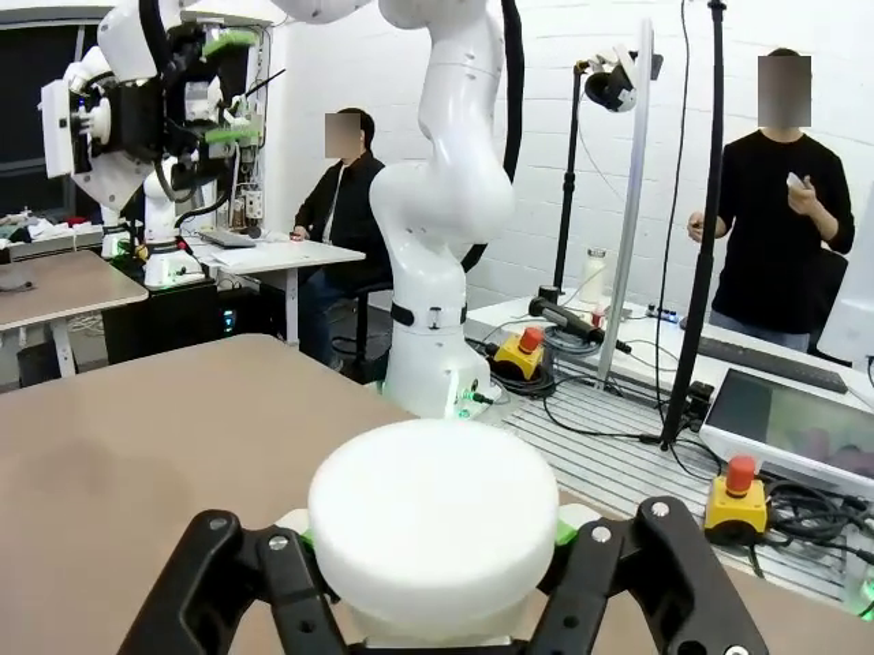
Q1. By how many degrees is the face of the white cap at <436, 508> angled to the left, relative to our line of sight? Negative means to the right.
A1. 3

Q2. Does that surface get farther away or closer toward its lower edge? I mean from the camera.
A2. closer

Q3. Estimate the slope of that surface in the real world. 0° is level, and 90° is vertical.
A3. 11 deg

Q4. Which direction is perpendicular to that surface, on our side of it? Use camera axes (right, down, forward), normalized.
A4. [-0.04, -0.88, -0.47]

